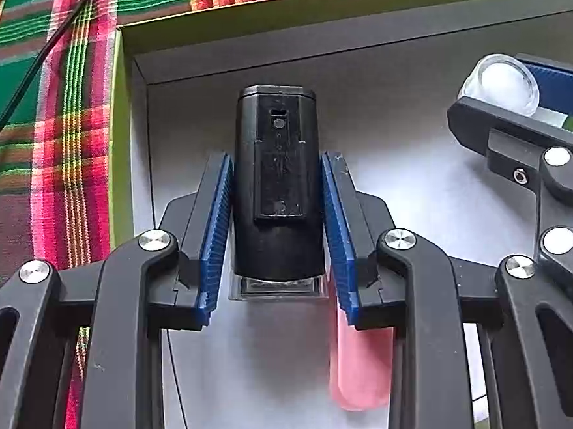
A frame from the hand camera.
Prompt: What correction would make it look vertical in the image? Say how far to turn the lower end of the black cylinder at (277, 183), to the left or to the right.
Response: Turn it 1 degree to the left

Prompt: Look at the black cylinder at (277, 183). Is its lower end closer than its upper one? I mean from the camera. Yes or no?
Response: Yes

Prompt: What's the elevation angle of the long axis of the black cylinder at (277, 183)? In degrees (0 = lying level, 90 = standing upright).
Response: 1 degree

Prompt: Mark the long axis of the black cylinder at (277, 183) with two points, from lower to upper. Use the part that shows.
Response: (278, 280) and (275, 85)

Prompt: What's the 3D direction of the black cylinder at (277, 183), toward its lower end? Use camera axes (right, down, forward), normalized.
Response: (0.03, 0.97, -0.25)

